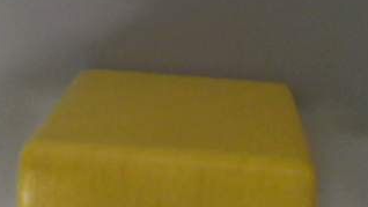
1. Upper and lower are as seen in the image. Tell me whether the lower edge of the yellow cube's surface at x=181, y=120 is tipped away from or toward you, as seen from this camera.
toward
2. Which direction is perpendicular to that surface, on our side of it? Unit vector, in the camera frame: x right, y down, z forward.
[0.06, -0.93, -0.35]
